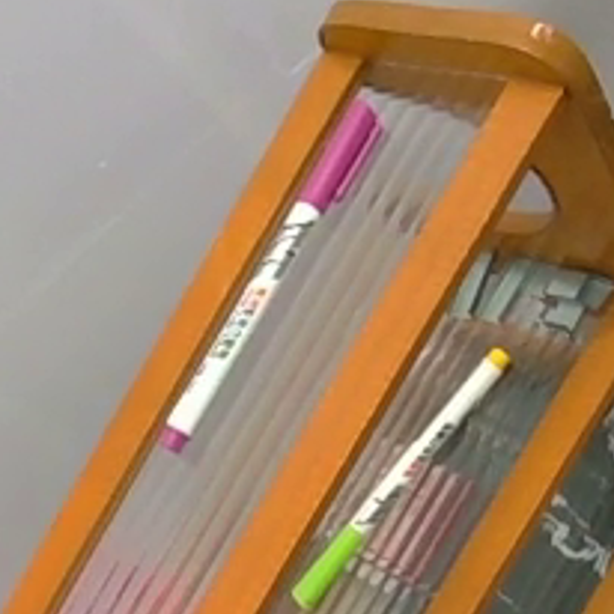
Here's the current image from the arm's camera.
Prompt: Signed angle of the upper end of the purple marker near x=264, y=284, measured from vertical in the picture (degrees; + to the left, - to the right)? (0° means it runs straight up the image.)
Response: -31

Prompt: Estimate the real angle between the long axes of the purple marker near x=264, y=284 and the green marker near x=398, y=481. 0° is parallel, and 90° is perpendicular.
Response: 11 deg

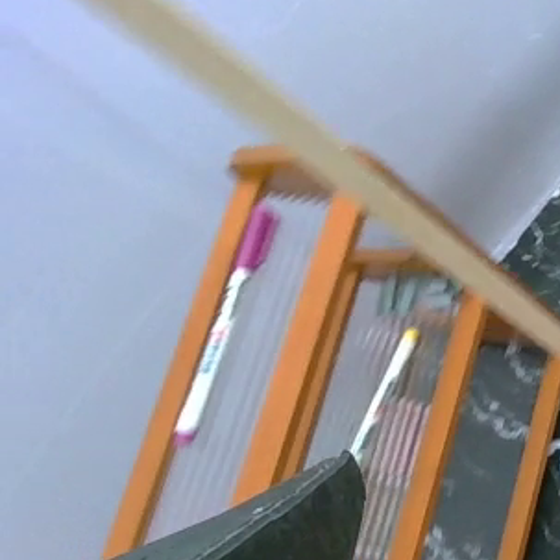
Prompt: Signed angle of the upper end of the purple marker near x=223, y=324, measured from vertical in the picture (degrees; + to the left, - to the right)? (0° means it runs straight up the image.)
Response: -20

